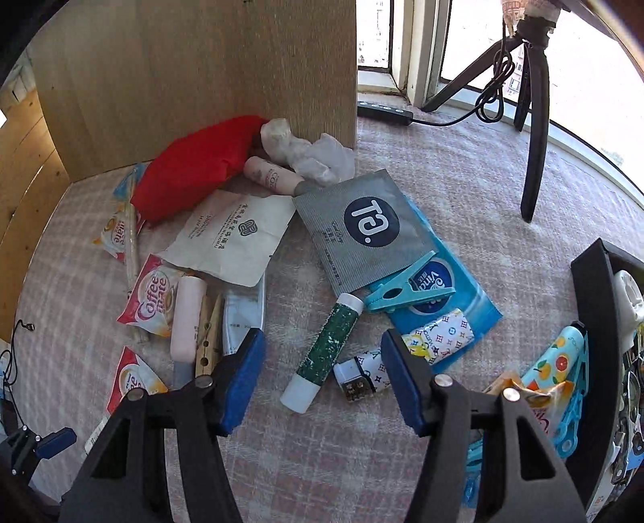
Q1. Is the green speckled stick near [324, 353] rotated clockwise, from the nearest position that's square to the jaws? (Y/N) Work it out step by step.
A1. Ends: upper [354, 295]; lower [292, 410]
Axis, lower to upper (right, down, forward): x=0.47, y=-0.81, z=0.35
Fingers: x=0.00, y=-0.23, z=0.97
Result: Y

